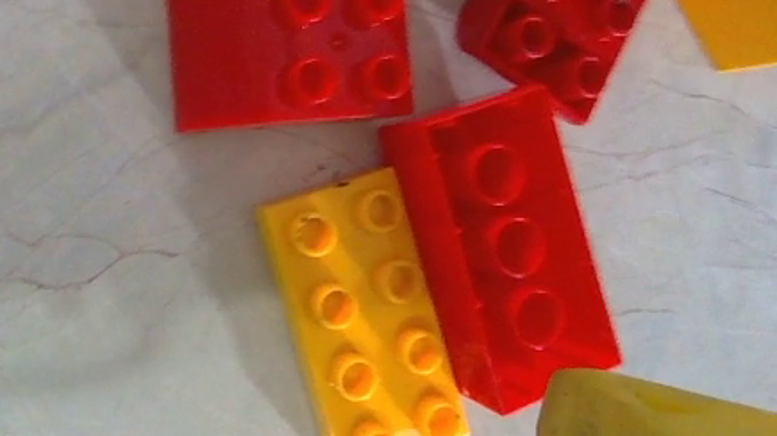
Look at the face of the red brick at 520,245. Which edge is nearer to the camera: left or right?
Left
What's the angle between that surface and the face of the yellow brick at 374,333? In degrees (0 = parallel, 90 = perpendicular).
3°
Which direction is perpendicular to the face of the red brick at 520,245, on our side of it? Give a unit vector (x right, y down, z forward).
[0.39, 0.05, -0.92]
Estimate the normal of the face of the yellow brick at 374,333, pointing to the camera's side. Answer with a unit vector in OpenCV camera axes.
[0.43, 0.08, -0.90]
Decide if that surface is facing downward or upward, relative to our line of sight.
Down
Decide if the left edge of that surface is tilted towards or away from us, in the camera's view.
Towards
